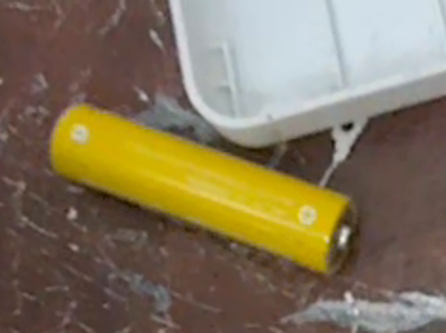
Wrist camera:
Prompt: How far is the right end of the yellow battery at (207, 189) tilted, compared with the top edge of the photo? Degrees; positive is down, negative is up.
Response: 21

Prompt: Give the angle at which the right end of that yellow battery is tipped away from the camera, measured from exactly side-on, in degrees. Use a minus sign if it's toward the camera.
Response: -24

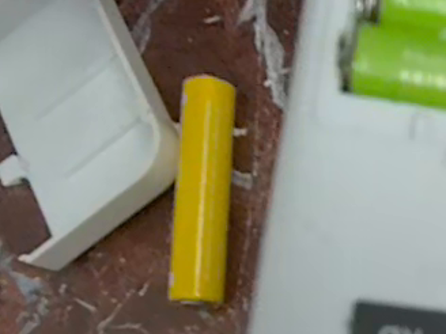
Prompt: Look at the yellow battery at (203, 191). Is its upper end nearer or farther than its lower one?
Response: Farther

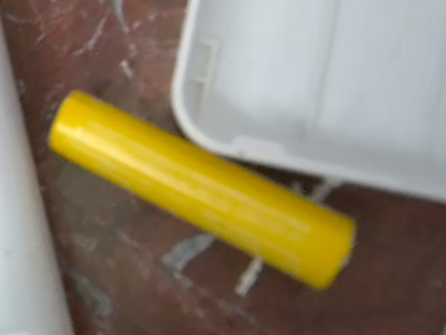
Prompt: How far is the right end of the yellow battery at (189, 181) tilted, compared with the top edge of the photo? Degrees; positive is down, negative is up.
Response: 28

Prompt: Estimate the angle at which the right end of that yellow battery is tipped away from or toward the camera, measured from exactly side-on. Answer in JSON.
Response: {"direction": "none", "degrees": 0}

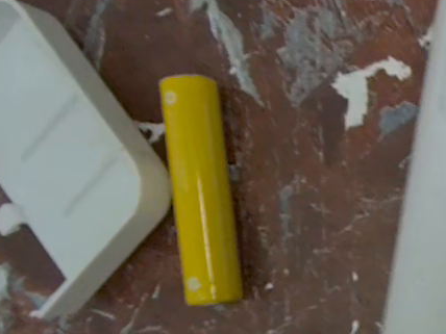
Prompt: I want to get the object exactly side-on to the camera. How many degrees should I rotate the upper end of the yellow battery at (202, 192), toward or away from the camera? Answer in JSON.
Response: {"turn": "toward", "degrees": 8}

